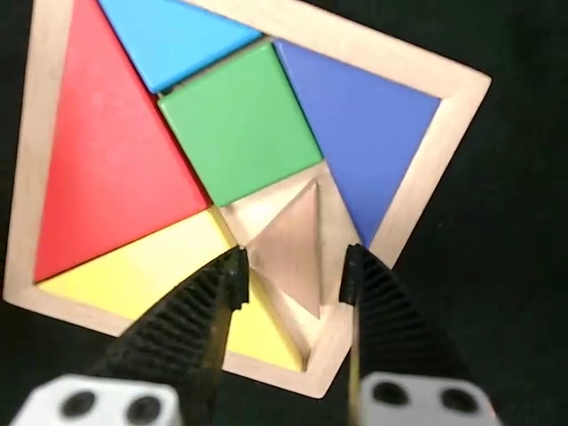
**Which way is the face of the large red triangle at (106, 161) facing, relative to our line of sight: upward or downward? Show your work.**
Normal (right, down, forward): (-0.05, 0.36, -0.93)
Result: down

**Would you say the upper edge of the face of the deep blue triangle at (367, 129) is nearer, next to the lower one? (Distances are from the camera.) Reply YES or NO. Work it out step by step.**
Normal (right, down, forward): (-0.02, 0.36, -0.93)
Result: YES

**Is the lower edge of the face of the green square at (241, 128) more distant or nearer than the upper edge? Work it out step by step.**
Normal (right, down, forward): (-0.03, 0.35, -0.94)
Result: more distant

